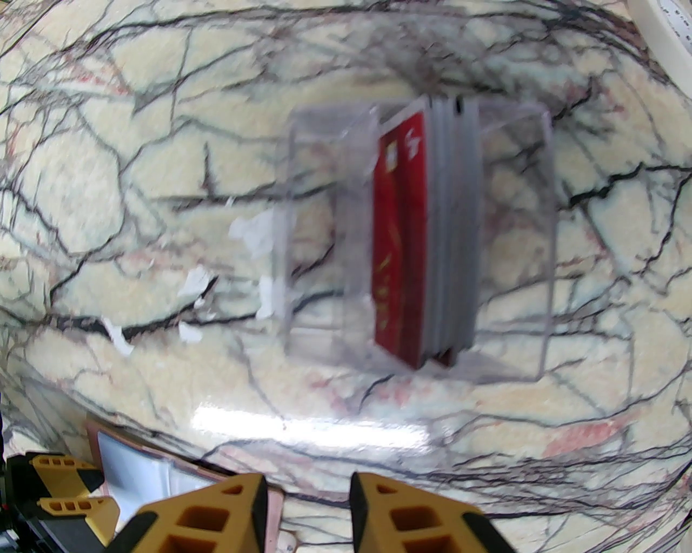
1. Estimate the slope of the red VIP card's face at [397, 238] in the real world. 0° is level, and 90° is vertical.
66 degrees
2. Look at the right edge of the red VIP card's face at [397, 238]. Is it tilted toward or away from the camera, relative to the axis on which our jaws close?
toward
